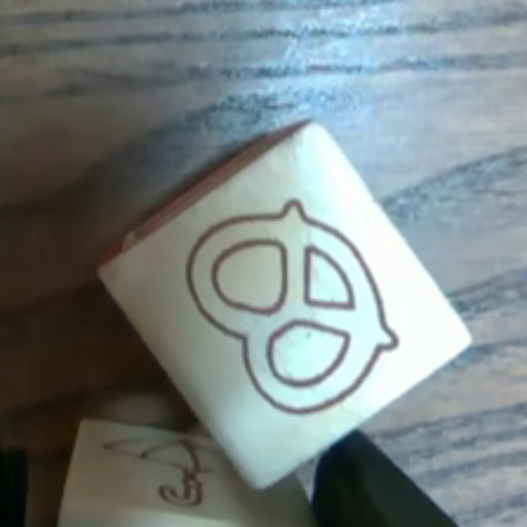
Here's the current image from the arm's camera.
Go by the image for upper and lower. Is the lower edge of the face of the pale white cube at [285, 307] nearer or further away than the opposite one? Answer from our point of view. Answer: further away
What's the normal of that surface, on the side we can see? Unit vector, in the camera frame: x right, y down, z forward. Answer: x=0.14, y=0.11, z=-0.98
